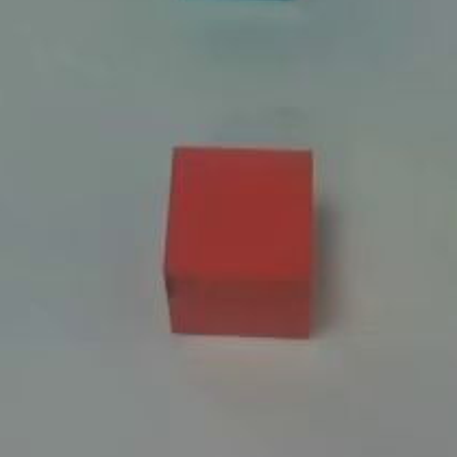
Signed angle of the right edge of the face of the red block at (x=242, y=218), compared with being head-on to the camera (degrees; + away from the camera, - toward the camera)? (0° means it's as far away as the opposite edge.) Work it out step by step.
Normal (right, down, forward): (-0.02, -0.45, -0.89)
Result: 0
